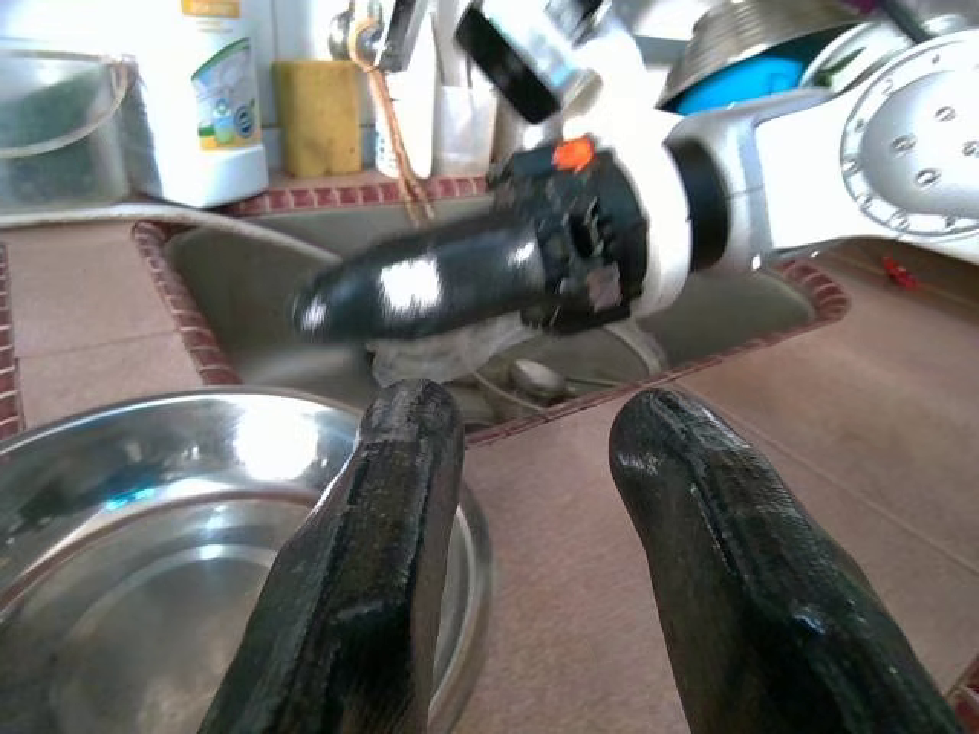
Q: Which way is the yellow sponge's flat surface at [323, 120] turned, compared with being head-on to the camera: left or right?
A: right
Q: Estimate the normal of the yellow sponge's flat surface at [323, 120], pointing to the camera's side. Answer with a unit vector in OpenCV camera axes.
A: (0.59, 0.40, -0.70)
